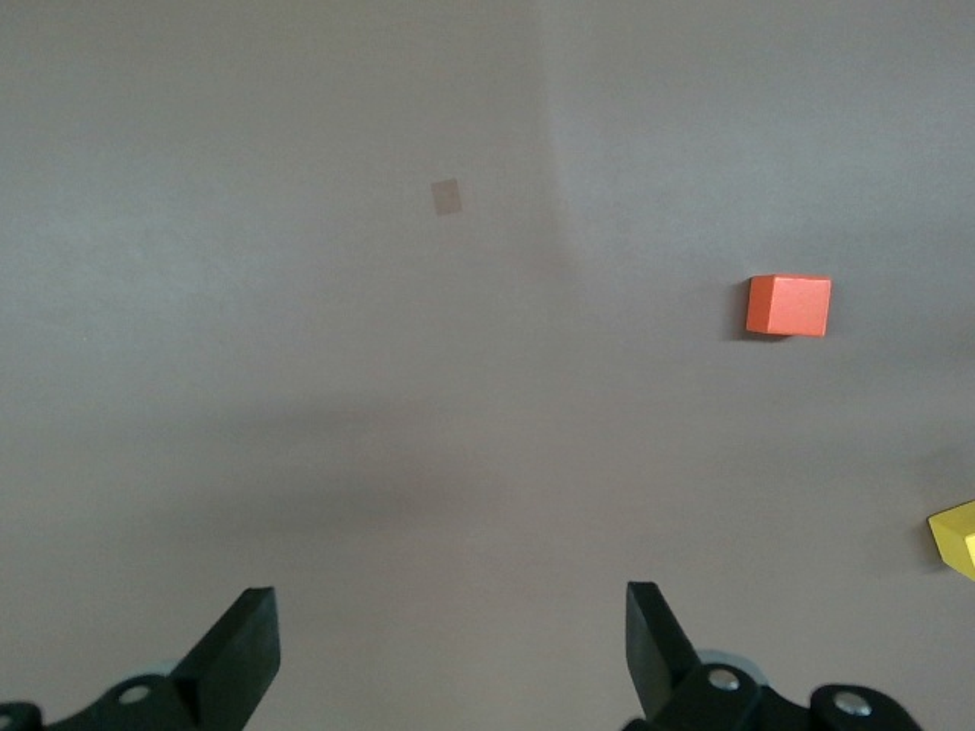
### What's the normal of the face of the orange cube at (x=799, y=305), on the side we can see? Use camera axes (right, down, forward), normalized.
(-0.06, 0.06, -1.00)

